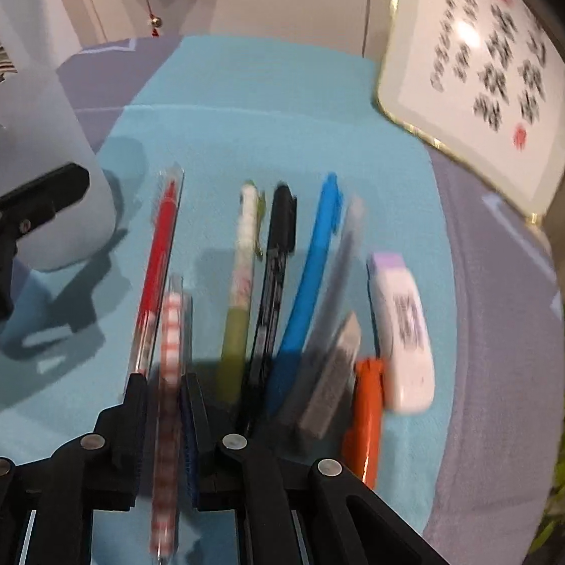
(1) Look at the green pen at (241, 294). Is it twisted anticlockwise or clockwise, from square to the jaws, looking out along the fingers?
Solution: Clockwise
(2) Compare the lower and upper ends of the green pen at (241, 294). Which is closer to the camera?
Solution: Lower
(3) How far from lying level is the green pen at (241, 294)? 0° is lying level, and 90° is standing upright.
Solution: 0°
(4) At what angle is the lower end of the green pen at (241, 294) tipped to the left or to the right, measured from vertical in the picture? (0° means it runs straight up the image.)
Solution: 6° left
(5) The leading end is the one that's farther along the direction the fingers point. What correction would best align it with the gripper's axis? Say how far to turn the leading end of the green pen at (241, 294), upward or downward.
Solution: Turn it 54° down
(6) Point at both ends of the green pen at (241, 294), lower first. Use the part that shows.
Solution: (225, 405) and (250, 182)
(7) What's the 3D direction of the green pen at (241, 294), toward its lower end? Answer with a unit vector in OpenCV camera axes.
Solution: (-0.04, 0.89, -0.45)
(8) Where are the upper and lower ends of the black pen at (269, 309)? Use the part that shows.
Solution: (285, 184) and (242, 433)
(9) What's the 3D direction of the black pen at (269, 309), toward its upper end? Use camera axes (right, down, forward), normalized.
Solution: (0.13, -0.88, 0.45)
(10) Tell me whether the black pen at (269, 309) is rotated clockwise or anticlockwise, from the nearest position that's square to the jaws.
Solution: Clockwise
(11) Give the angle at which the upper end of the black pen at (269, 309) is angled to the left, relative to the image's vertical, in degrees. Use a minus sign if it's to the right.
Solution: -10
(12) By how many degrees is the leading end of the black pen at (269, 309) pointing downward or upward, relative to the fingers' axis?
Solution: 56° up
